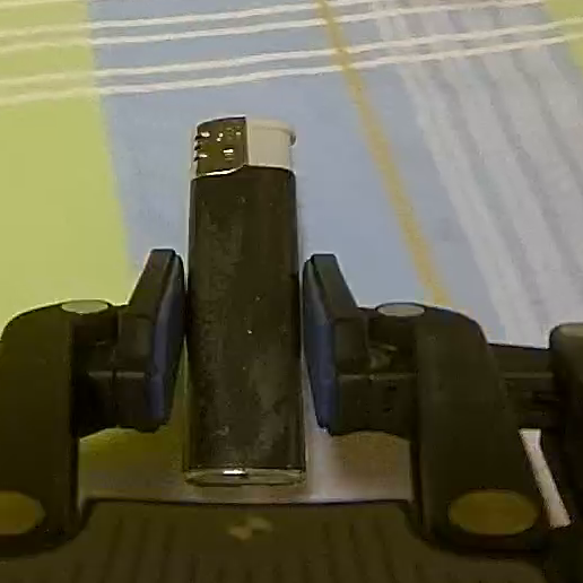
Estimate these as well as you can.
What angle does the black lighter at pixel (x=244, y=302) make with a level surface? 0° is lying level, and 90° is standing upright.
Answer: 11 deg
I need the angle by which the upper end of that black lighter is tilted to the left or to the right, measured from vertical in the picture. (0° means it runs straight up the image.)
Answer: left by 1 deg
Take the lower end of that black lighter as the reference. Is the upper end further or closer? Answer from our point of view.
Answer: further
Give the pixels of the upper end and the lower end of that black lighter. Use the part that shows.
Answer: (x=239, y=119) and (x=248, y=485)
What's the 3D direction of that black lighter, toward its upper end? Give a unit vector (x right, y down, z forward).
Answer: x=-0.06, y=-0.85, z=0.52
